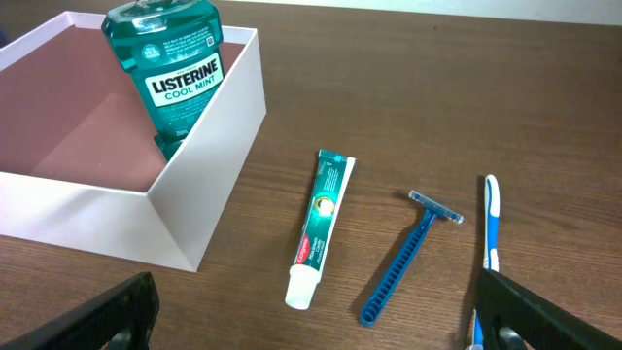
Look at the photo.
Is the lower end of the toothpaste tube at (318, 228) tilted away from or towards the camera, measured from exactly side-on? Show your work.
Ends: lower (295, 308); upper (339, 154)
Axis, upper to lower (right, down, forward): (-0.25, 0.70, -0.67)
Result: towards the camera
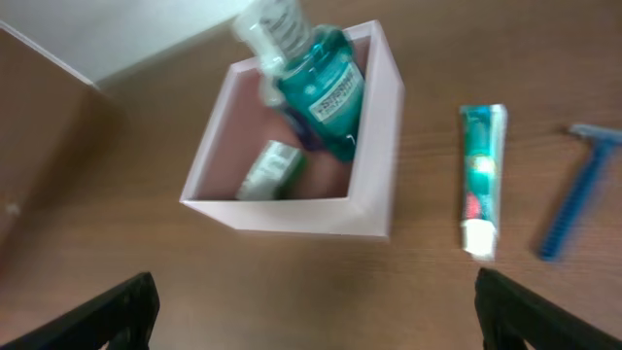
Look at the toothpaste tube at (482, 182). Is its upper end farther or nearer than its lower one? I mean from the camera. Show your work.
Ends: upper (484, 105); lower (479, 259)
Axis, lower to upper (right, down, forward): (0.25, -0.88, 0.40)
Result: farther
